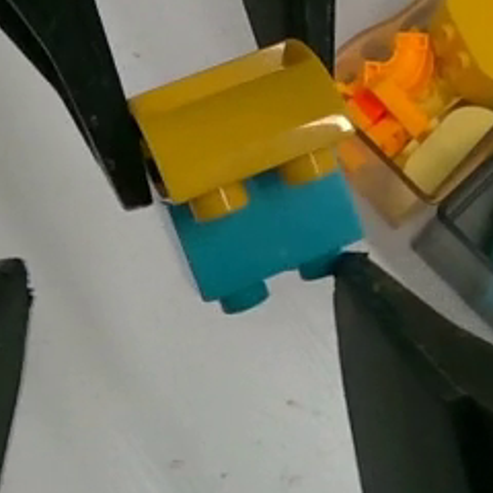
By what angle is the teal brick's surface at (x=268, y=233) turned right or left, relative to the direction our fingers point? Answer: Right by 11°
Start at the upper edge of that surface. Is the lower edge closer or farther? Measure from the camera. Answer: Farther
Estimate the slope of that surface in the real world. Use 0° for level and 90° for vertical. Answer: 34°
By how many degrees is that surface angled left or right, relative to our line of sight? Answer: Right by 14°
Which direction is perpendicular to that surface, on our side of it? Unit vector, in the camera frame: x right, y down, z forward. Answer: (0.20, 0.35, -0.92)
